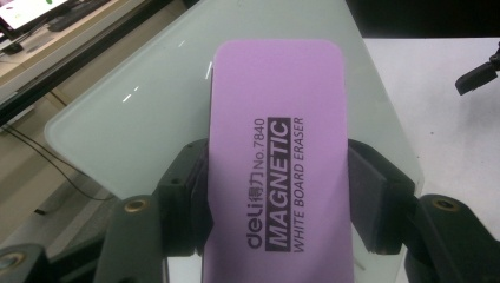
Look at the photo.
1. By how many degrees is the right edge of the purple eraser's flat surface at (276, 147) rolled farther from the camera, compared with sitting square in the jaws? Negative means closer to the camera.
2
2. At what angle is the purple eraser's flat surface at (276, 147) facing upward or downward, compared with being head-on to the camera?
6° up
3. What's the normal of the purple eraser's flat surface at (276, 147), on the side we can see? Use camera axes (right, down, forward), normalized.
x=0.04, y=-0.13, z=-0.99
